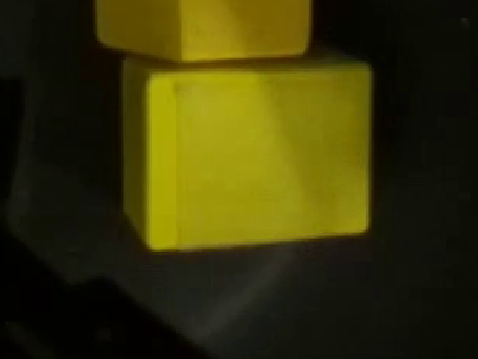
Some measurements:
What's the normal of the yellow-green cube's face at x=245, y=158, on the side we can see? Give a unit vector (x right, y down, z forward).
x=0.27, y=0.31, z=-0.91
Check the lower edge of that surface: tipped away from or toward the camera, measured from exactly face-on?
Away.
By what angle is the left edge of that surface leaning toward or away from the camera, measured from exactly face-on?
Toward by 17°.
